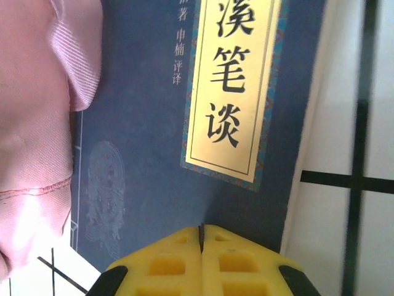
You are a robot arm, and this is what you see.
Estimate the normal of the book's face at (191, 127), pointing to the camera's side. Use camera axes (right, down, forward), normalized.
(-0.58, 0.07, -0.81)
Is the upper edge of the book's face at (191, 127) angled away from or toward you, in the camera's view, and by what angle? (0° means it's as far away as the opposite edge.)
0 degrees
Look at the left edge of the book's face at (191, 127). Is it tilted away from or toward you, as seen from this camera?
Away
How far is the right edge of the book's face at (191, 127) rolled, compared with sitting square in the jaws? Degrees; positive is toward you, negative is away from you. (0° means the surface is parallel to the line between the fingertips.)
35
